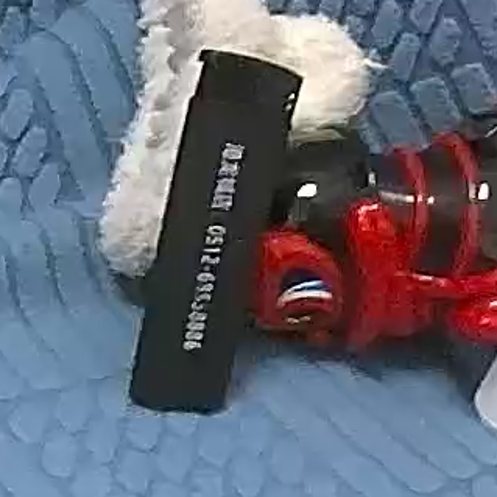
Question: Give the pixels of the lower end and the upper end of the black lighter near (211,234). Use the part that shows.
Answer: (175,415) and (251,56)

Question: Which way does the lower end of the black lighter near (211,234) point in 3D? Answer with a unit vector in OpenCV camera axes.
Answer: (-0.20, 0.96, 0.17)

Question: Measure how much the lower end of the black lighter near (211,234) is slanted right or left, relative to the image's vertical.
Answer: 12 degrees left

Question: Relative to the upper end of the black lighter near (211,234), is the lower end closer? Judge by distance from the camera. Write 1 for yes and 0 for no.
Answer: 0

